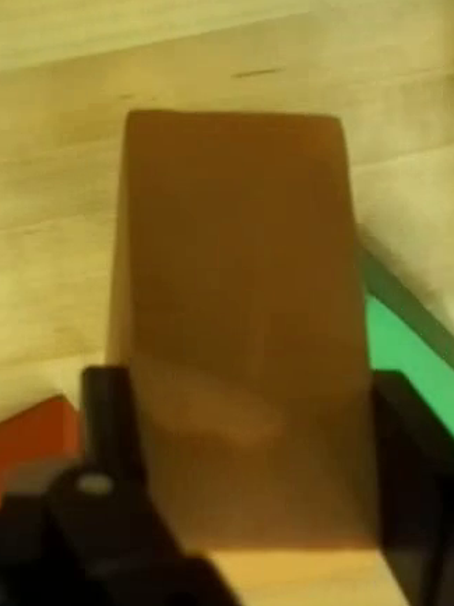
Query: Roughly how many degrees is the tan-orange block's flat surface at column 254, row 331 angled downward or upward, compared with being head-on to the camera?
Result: upward by 19 deg
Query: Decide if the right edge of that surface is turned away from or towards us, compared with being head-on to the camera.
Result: away from us
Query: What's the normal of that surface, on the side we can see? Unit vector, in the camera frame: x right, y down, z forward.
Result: (0.17, -0.35, -0.92)
